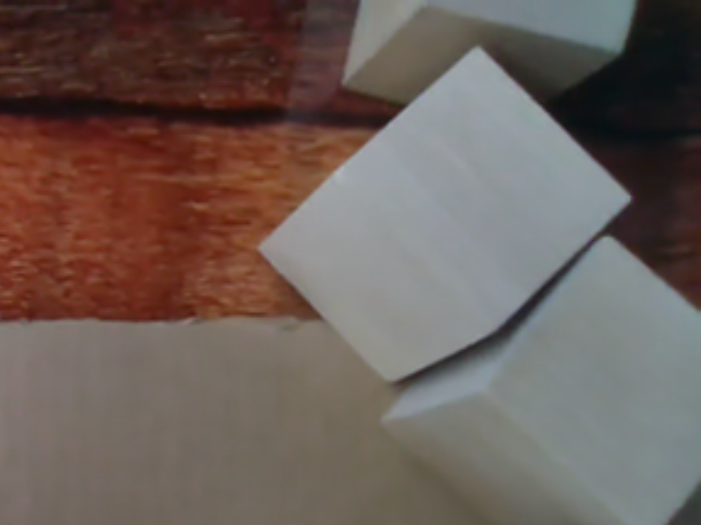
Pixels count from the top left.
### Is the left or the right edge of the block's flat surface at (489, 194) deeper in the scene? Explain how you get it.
Normal (right, down, forward): [0.36, -0.28, -0.89]
Result: right

